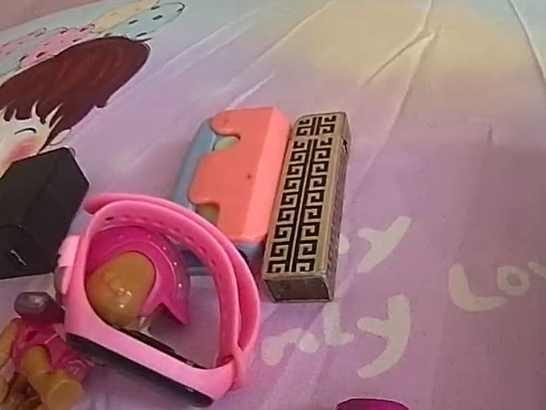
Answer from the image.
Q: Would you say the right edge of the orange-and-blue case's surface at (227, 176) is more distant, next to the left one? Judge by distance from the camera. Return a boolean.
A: False
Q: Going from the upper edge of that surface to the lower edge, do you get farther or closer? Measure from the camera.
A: Closer.
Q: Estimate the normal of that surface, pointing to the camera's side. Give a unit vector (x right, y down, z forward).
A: x=-0.25, y=-0.67, z=-0.70
